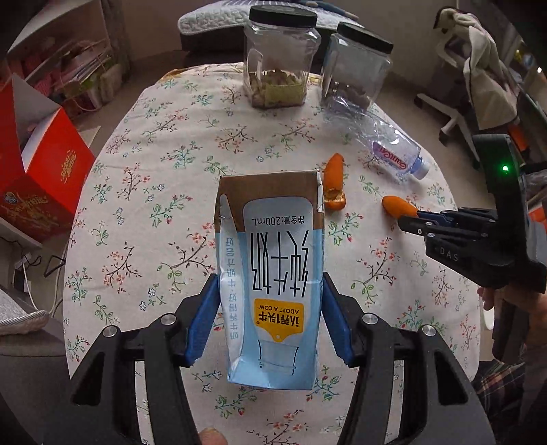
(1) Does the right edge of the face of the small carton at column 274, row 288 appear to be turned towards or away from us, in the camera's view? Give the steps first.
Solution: Normal (right, down, forward): x=-0.20, y=-0.06, z=-0.98
Result: towards
